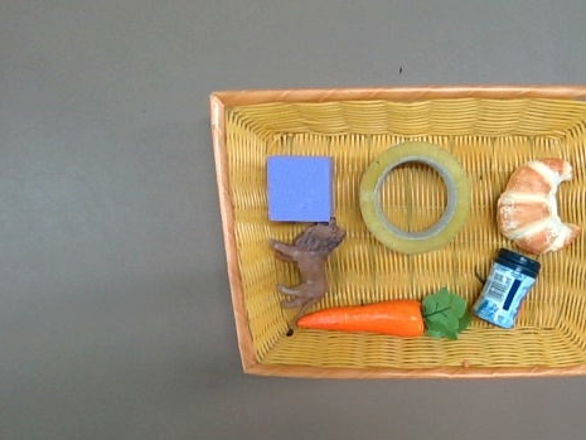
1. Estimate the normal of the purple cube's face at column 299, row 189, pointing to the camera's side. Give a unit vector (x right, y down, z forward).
[-0.12, 0.08, -0.99]
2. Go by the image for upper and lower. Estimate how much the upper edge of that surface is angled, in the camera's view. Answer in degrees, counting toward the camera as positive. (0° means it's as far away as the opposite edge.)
1
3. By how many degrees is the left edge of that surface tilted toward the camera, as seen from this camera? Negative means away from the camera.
-6
